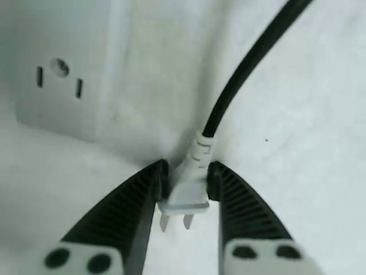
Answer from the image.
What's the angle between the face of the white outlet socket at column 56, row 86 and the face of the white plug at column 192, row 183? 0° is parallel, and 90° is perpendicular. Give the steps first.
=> Normal (right, down, forward): [-0.04, 0.54, -0.84]
Other normal: [0.02, 0.57, -0.82]
Result: 4 degrees
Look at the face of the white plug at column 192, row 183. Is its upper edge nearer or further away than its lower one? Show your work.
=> Normal (right, down, forward): [0.02, 0.57, -0.82]
Result: Nearer
